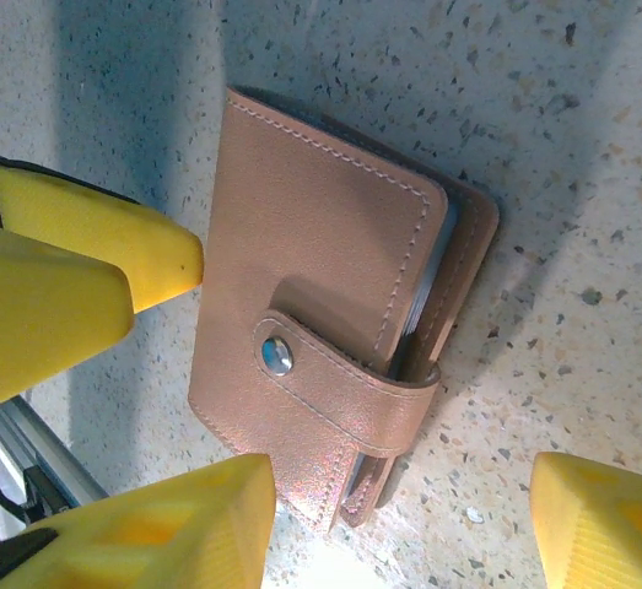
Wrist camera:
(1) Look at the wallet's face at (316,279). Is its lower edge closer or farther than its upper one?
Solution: farther
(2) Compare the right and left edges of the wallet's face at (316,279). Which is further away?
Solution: left
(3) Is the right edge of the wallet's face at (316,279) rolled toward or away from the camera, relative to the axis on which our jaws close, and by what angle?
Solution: 34° toward
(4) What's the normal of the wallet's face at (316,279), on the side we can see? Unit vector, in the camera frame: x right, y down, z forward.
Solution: [-0.68, 0.18, -0.71]
